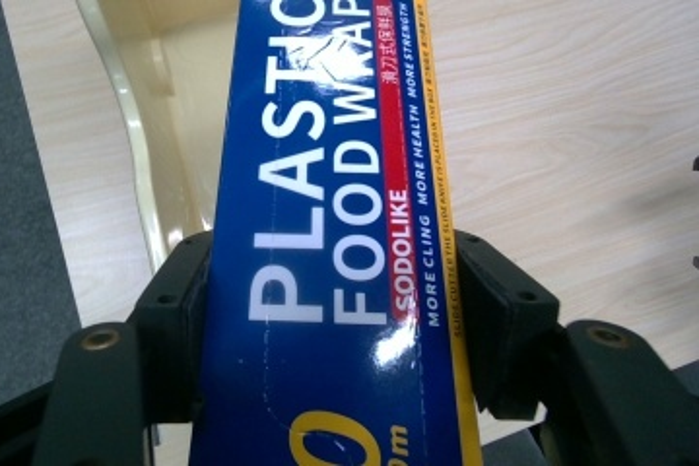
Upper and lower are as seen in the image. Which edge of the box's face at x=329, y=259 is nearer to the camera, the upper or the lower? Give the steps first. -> Normal (right, down, forward): x=0.11, y=-0.37, z=-0.92
Result: Lower.
